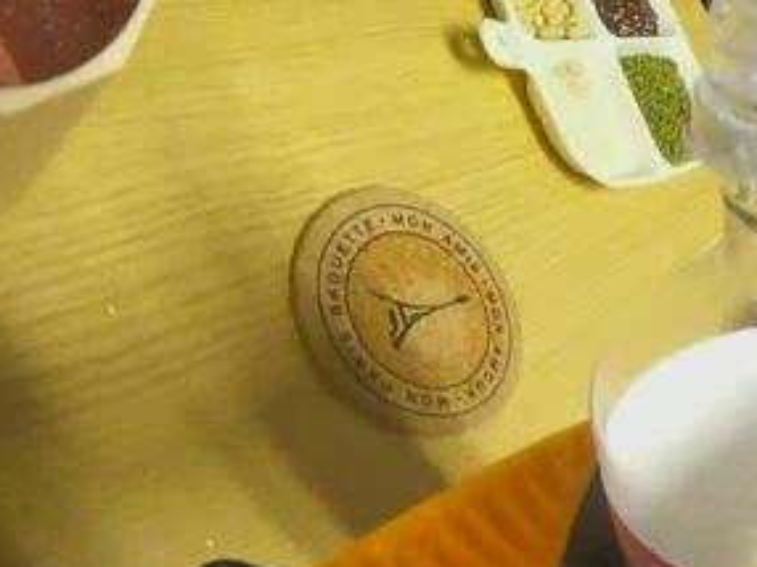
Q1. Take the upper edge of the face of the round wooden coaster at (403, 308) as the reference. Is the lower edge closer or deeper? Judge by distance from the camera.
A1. closer

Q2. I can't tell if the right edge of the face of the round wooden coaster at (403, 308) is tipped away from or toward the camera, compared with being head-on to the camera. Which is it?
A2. away

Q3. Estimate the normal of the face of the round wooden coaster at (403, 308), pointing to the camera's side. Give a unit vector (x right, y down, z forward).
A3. [0.52, -0.28, -0.81]

